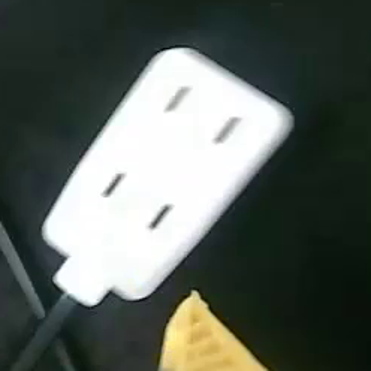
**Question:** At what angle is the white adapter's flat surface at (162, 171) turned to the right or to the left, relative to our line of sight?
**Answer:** left by 4°

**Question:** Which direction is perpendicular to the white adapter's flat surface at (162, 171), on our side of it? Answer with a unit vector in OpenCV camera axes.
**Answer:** (-0.05, -0.01, -1.00)

